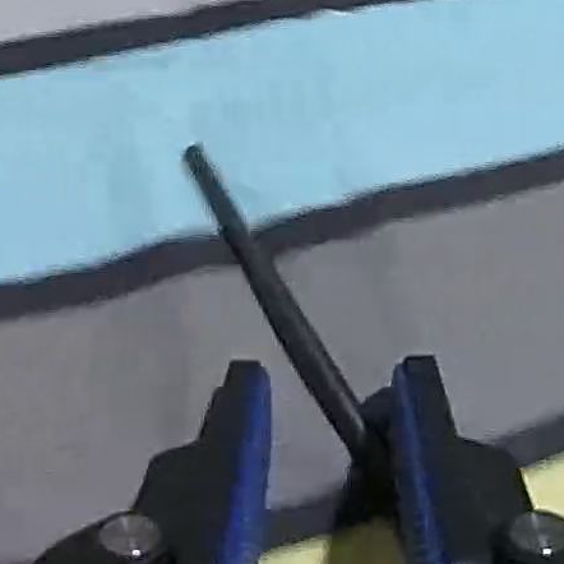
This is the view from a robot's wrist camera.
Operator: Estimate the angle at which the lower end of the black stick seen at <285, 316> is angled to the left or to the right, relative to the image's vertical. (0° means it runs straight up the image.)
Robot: 30 deg right.
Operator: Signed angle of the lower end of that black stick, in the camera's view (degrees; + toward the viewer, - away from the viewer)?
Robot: 19
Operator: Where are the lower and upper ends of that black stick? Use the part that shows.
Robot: <386, 484> and <188, 146>
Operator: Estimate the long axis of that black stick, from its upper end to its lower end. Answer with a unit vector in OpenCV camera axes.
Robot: [0.48, 0.81, -0.35]
